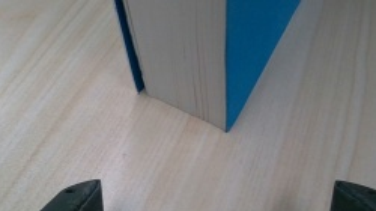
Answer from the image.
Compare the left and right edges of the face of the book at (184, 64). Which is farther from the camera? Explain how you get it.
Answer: Normal (right, down, forward): [-0.49, 0.62, -0.61]
Result: left
